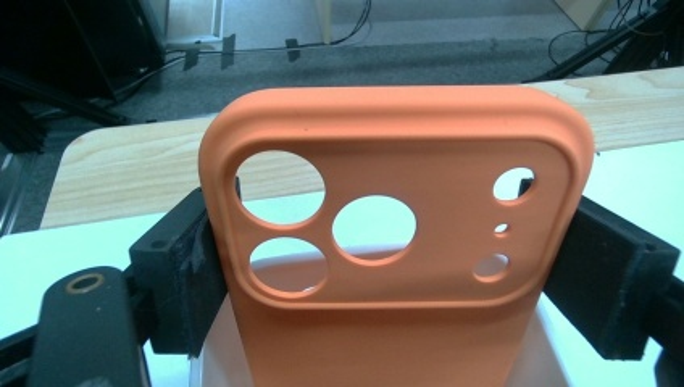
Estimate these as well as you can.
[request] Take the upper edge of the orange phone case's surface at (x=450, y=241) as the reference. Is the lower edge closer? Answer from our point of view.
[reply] no
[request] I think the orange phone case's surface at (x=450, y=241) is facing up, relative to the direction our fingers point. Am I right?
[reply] no
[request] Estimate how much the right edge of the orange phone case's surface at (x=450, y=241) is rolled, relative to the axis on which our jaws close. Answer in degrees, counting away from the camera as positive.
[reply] 0
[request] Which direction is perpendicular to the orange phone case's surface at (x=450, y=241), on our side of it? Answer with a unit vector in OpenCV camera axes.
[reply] [-0.01, 0.49, -0.87]
